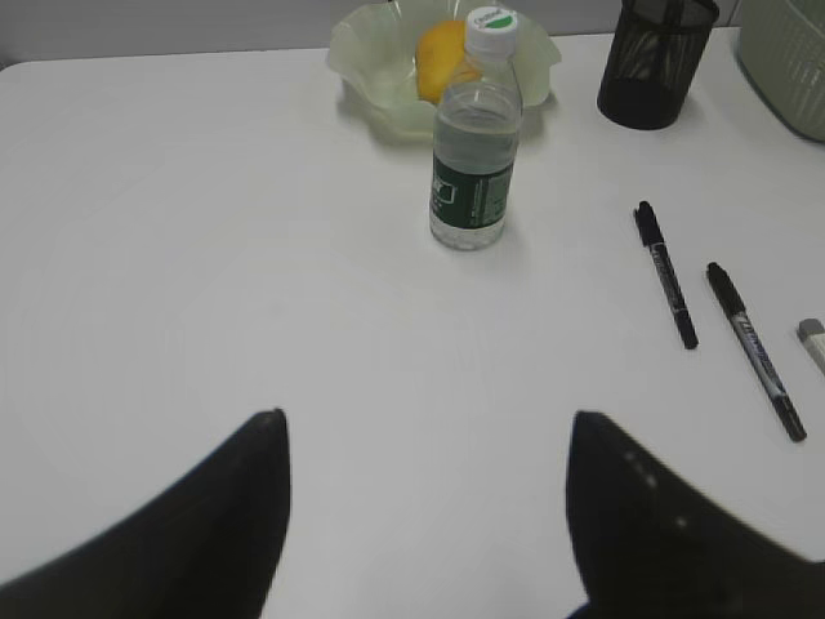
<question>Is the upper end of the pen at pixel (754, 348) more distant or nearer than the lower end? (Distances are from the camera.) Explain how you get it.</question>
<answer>Ends: upper (711, 263); lower (800, 441)
Axis, lower to upper (right, down, forward): [-0.06, -0.79, 0.62]
Result: More distant</answer>
